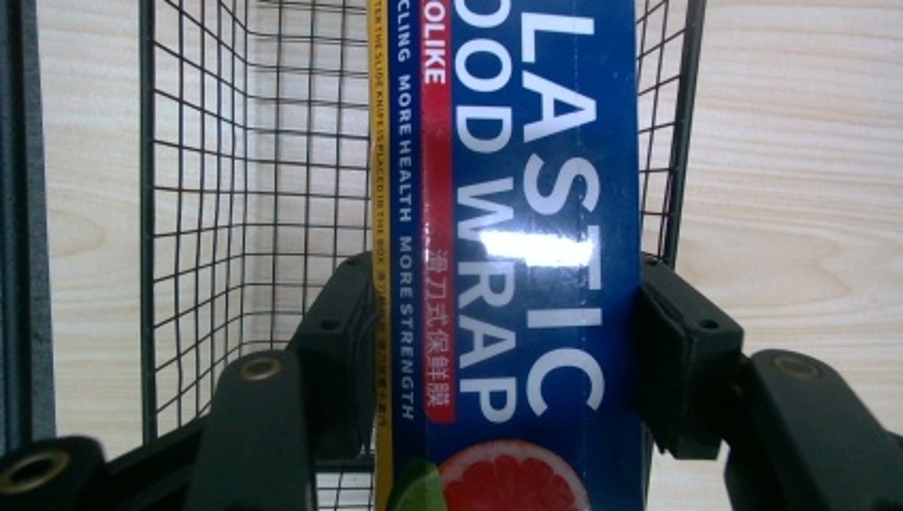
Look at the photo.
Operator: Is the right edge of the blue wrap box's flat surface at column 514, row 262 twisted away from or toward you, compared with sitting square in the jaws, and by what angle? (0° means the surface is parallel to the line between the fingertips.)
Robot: 8° away
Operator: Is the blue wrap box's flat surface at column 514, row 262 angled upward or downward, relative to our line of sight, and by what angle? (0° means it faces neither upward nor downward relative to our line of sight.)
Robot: 2° up
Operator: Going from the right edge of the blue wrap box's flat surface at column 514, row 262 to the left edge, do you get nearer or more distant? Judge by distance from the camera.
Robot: nearer
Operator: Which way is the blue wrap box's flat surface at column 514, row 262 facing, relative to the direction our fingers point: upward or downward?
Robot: up
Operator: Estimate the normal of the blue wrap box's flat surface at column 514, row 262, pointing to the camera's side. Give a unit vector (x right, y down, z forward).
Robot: (0.14, -0.05, -0.99)
